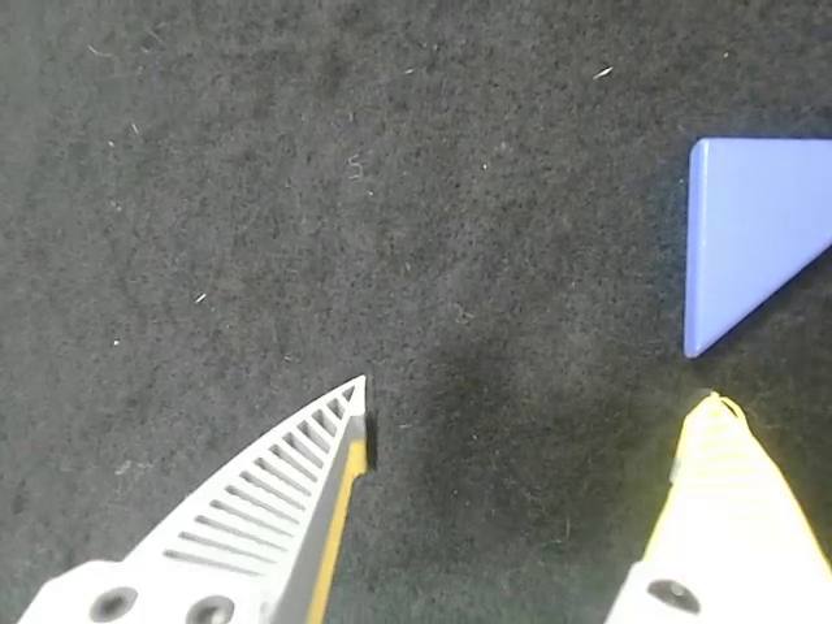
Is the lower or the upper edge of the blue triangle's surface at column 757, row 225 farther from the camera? Upper
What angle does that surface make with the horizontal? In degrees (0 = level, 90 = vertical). 1°
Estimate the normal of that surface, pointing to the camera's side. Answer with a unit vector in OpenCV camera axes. [-0.12, -0.11, -0.99]
